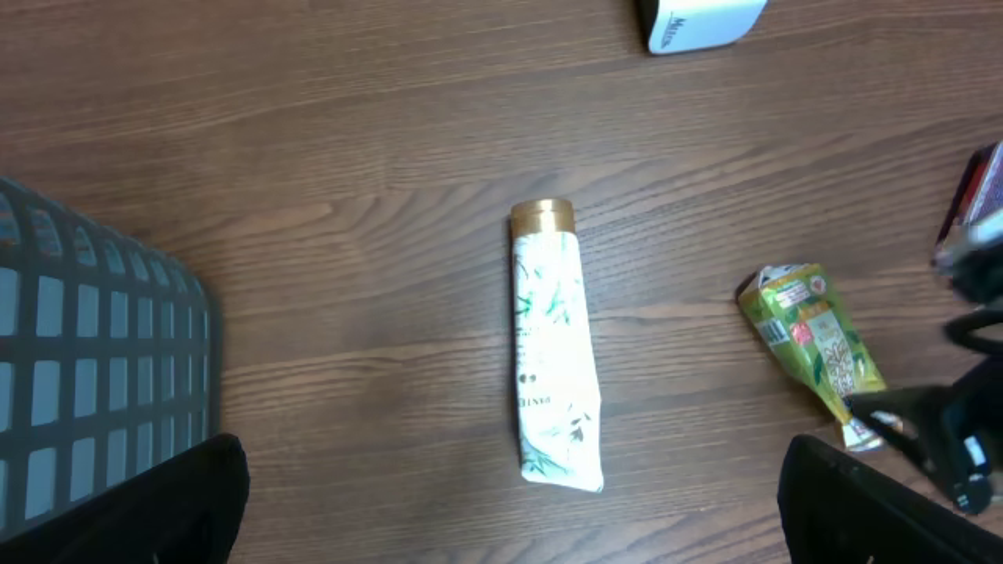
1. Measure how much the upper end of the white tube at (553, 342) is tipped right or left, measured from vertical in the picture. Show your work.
Ends: upper (541, 201); lower (566, 492)
Result: 5° left
